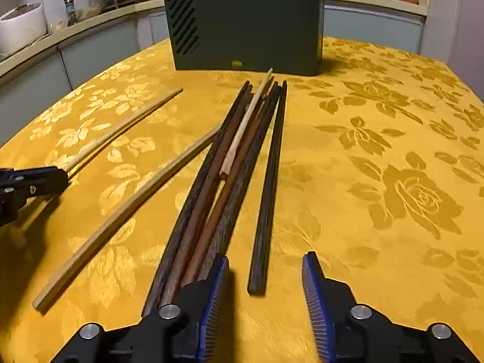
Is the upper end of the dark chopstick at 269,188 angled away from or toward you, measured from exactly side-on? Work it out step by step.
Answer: Ends: upper 284,81; lower 255,295
Axis, lower to upper (right, down, forward): (0.17, -0.66, 0.73)
Result: Away from me.
